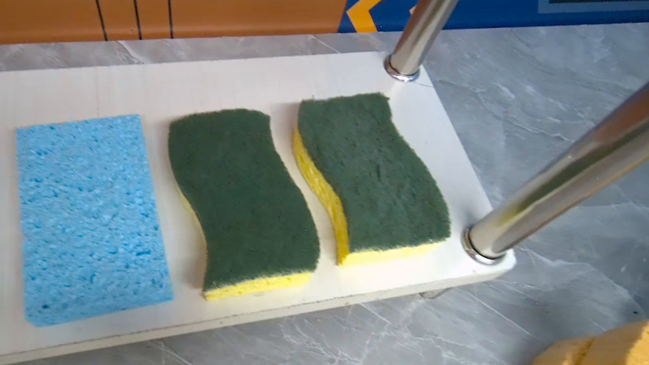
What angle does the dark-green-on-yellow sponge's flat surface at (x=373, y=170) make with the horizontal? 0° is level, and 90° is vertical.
1 degree

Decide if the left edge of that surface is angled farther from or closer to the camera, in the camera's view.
Closer

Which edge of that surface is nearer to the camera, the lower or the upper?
Lower

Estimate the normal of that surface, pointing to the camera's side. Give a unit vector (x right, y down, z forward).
x=0.28, y=-0.60, z=-0.75

